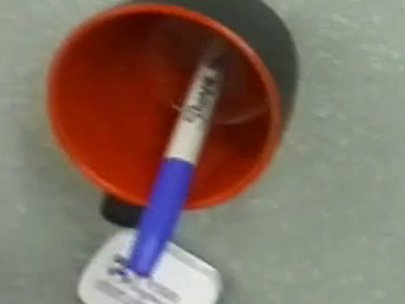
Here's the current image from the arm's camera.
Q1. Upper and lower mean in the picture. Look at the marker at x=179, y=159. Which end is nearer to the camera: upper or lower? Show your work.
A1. Ends: lower x=140, y=276; upper x=218, y=46
Axis, upper to lower (right, down, forward): x=-0.26, y=0.88, z=-0.40
Result: lower

